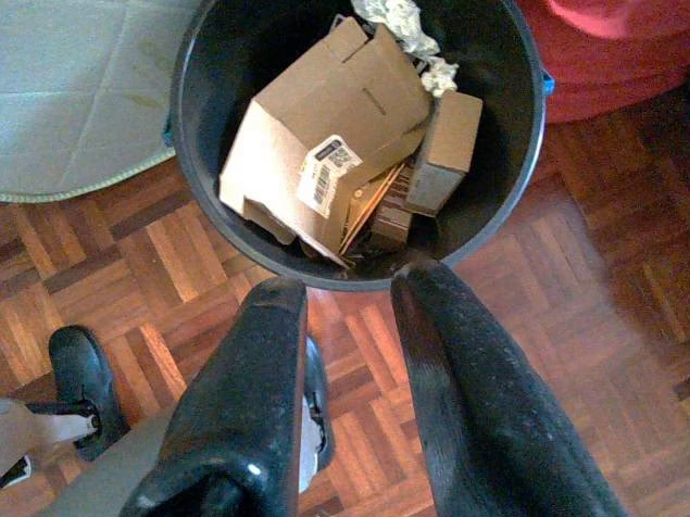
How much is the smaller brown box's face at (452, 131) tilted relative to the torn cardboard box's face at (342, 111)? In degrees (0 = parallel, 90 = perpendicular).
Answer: 58 degrees
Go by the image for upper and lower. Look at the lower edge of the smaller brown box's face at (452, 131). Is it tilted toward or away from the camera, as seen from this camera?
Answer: toward
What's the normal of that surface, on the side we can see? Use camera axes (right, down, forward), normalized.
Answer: x=-0.06, y=-0.19, z=-0.98
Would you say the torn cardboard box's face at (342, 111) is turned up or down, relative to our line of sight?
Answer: down
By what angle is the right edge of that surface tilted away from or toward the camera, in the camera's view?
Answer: away by 2 degrees
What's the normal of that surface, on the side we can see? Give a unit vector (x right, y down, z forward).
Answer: x=0.03, y=0.73, z=-0.68
